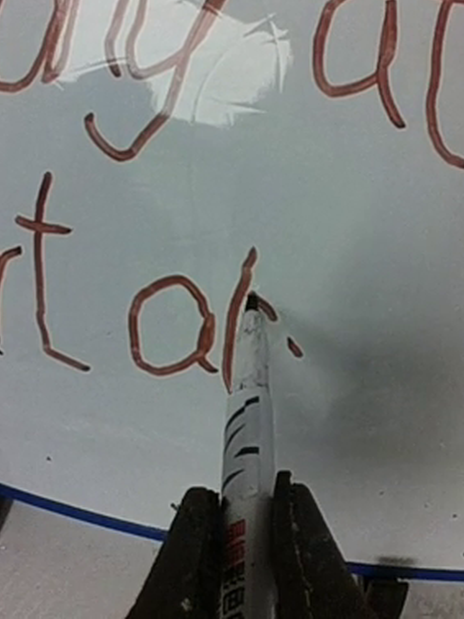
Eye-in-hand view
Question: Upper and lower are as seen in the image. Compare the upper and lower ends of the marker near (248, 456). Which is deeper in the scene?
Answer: Upper.

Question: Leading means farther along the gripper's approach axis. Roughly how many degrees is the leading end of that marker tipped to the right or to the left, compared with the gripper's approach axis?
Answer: 1° right.

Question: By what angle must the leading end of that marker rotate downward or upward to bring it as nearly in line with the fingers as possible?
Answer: Turn it 4° up.

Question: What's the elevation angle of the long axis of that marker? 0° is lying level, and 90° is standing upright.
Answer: 26°.

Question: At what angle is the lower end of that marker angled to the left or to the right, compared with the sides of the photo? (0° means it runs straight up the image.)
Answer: 1° left.

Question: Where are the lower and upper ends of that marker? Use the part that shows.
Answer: (246, 618) and (251, 293)

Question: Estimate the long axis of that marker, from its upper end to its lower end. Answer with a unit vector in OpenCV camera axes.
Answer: (-0.04, 0.51, -0.86)

